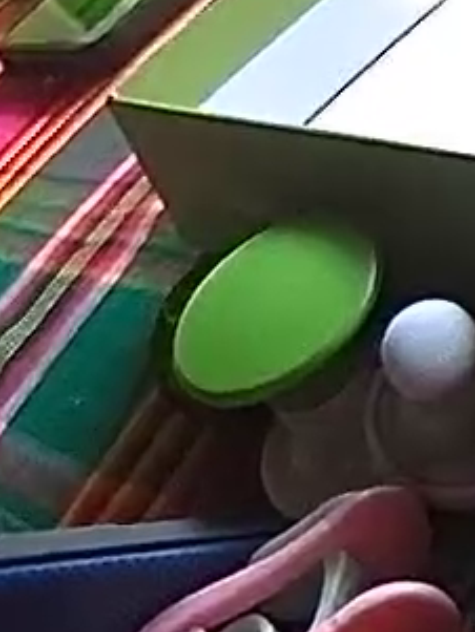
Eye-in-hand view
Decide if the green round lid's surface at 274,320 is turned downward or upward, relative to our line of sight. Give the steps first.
Normal (right, down, forward): x=-0.49, y=-0.69, z=-0.54
Result: Upward

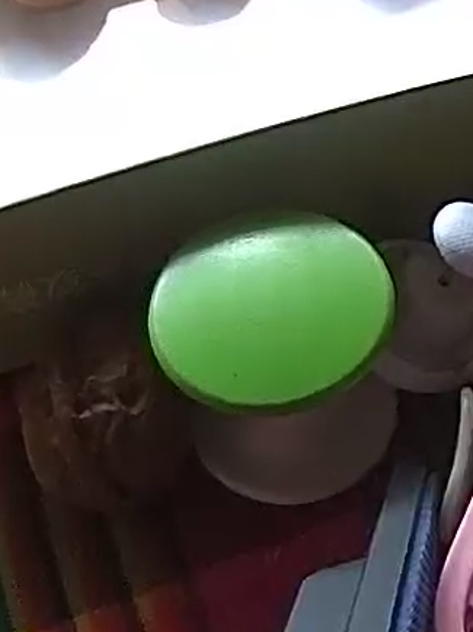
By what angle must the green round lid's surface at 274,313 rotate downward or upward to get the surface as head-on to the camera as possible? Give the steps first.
Normal (right, down, forward): x=-0.16, y=-0.57, z=-0.81
Result: Turn it 35° downward

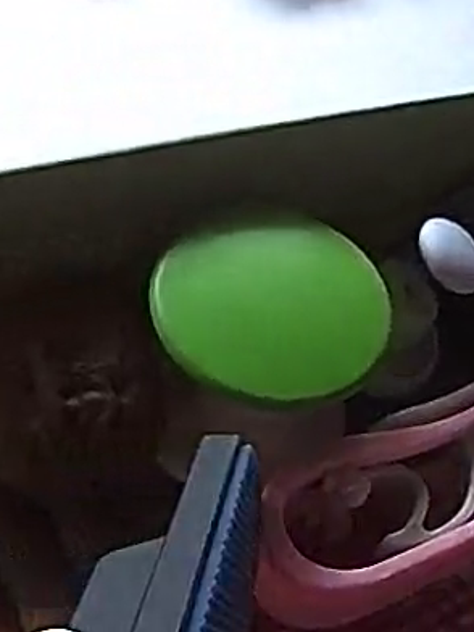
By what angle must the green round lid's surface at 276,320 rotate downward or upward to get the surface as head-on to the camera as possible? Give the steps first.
Normal (right, down, forward): x=0.15, y=-0.57, z=-0.81
Result: Turn it 36° downward

